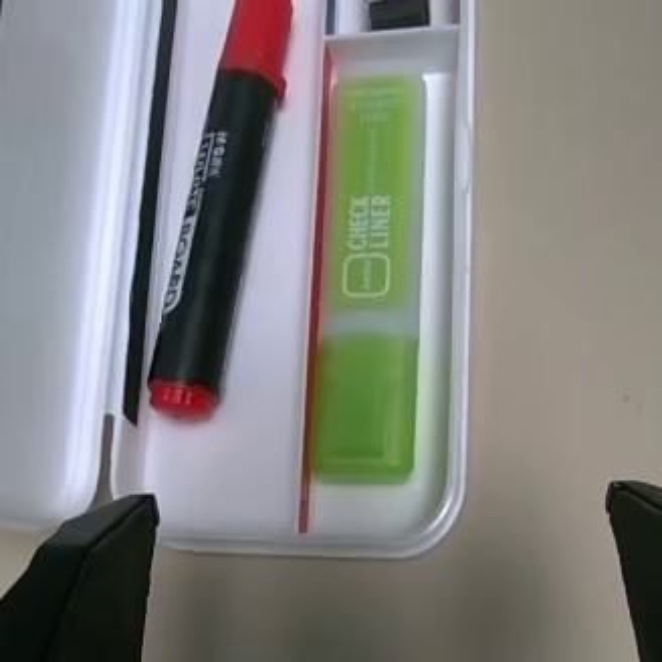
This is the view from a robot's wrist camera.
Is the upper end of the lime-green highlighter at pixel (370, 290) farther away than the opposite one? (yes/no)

Yes

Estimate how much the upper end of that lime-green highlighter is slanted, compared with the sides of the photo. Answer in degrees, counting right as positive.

1

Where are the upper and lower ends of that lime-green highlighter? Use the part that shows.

(374, 75) and (366, 483)

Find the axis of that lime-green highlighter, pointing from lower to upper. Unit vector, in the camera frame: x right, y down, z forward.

x=0.03, y=-0.94, z=0.35

